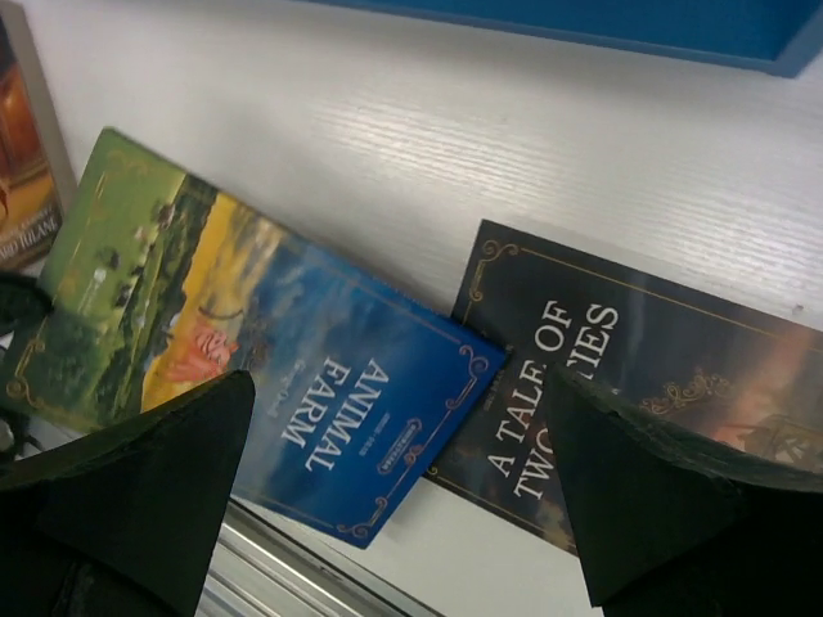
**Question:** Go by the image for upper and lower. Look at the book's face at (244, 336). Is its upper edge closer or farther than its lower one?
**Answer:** closer

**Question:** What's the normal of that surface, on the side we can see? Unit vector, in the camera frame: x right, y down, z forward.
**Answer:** x=0.02, y=0.30, z=-0.95

